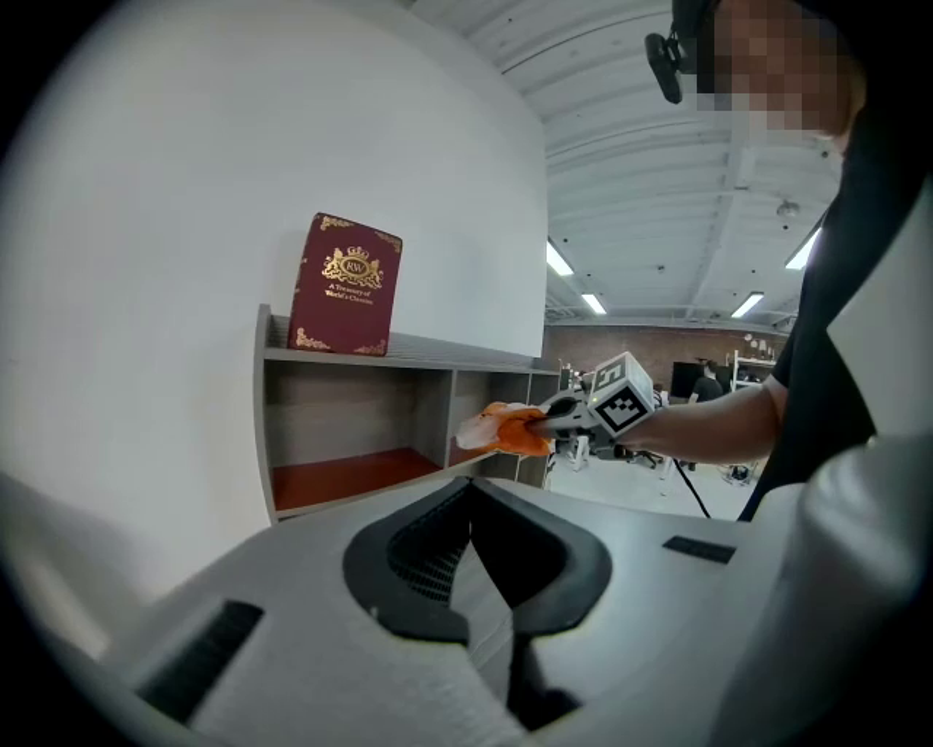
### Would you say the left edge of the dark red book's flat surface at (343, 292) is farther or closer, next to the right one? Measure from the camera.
closer

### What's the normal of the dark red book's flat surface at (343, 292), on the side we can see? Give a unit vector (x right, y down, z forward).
x=0.63, y=0.09, z=-0.77

